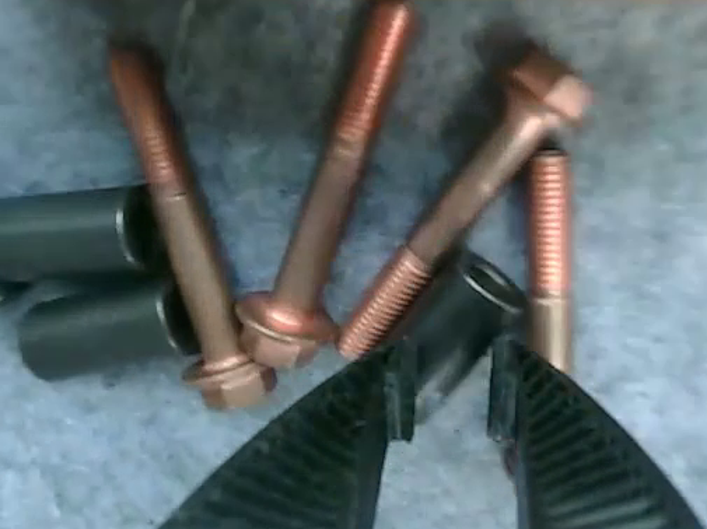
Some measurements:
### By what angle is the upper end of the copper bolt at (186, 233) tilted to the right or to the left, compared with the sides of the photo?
17° left

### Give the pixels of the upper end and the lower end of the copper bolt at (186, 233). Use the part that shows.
(129, 45) and (238, 408)

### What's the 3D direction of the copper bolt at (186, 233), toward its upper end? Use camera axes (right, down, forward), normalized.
(-0.25, -0.96, -0.13)

